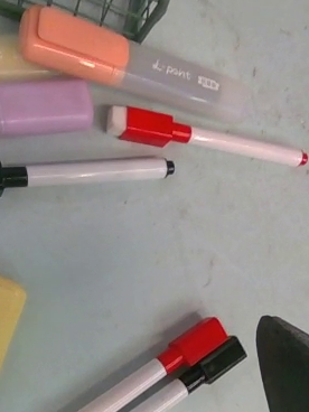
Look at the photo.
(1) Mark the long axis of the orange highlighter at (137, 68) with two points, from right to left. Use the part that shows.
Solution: (248, 108) and (20, 27)
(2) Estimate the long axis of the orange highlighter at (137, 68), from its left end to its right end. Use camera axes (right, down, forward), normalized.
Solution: (0.83, 0.15, 0.54)
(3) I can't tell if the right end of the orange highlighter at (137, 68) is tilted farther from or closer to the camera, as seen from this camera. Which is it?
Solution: Farther.
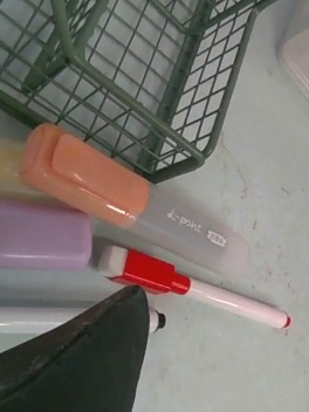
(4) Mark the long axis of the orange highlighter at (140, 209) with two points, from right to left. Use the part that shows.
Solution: (245, 263) and (22, 147)
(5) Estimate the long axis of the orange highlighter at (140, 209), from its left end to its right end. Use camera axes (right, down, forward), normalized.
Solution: (0.69, 0.38, 0.61)
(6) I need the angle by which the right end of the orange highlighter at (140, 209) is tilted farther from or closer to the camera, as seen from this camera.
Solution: 39° farther.
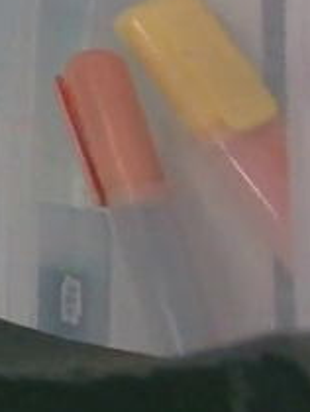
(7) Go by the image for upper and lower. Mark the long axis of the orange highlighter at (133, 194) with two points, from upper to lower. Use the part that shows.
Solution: (80, 52) and (191, 351)
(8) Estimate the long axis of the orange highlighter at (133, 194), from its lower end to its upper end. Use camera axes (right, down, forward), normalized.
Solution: (-0.26, -0.97, 0.04)
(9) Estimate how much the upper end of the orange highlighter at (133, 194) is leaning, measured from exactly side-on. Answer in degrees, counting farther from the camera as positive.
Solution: 3
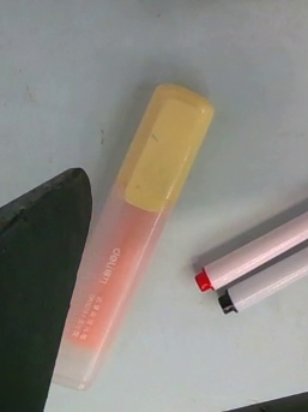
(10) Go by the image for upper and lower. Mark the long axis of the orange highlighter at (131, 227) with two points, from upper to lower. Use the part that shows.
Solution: (188, 89) and (66, 386)
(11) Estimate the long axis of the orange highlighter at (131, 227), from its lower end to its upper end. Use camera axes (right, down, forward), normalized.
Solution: (0.36, -0.90, -0.25)
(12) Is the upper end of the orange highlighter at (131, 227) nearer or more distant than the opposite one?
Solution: Nearer.
